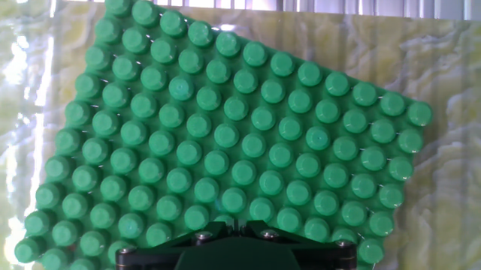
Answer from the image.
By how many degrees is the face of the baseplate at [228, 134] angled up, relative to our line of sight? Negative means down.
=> 1
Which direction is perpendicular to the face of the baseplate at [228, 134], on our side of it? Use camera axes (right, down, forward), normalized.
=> x=0.02, y=-0.01, z=-1.00
